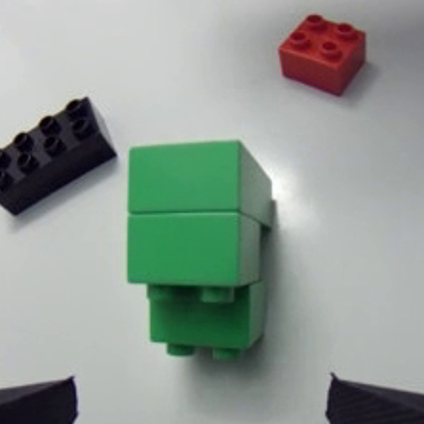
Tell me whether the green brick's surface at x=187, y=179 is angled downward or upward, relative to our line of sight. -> up
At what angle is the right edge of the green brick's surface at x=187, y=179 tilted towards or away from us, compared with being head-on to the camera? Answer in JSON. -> {"direction": "towards", "degrees": 19}
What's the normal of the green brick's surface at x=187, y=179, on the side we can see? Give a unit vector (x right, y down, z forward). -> (-0.27, -0.09, -0.96)
